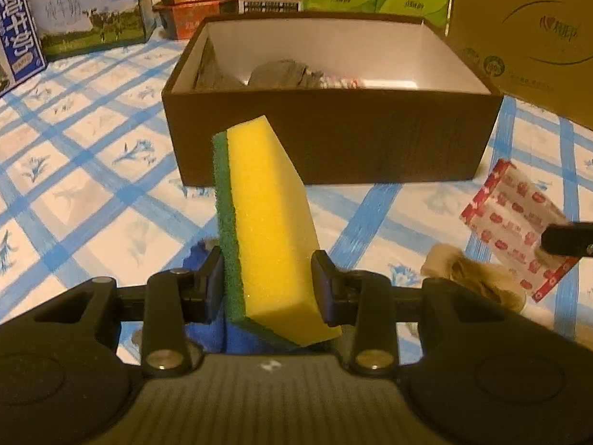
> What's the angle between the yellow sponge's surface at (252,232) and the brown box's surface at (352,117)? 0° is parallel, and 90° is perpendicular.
81°
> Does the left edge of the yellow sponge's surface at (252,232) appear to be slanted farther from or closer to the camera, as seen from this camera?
farther from the camera
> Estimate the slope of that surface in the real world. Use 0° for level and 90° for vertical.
15°
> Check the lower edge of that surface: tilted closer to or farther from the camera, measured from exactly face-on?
closer to the camera
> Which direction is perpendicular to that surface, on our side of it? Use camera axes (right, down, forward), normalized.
(-0.19, -0.51, -0.84)
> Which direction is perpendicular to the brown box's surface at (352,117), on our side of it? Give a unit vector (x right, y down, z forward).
(0.04, 0.76, -0.65)
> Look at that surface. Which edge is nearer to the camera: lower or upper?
the upper edge
